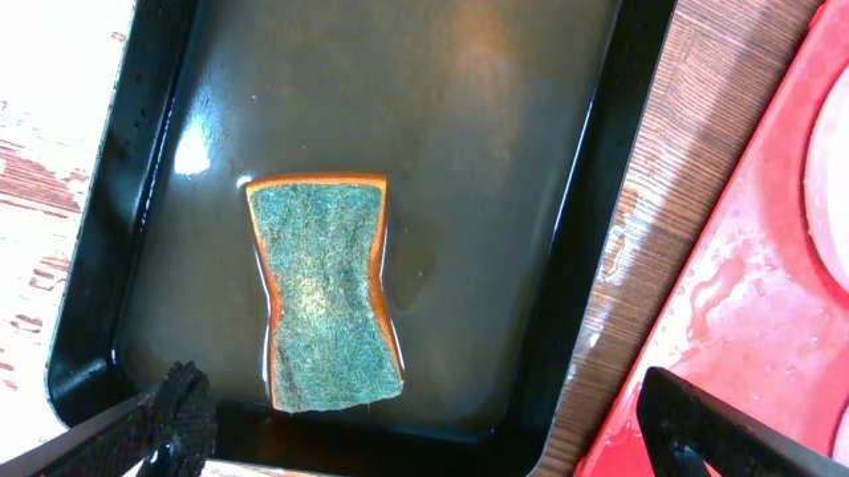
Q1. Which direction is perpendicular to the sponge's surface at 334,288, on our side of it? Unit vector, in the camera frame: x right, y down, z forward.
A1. x=0.18, y=0.18, z=-0.97

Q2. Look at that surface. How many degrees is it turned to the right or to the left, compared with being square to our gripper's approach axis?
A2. to the right by 11°

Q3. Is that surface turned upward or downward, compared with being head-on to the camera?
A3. downward

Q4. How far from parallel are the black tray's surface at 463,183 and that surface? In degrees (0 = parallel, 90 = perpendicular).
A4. 5°

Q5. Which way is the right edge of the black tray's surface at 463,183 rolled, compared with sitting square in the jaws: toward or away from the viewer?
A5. away from the viewer

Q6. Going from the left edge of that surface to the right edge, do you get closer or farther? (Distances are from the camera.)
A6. farther

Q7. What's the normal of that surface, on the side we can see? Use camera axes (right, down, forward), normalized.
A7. x=0.20, y=0.09, z=-0.98

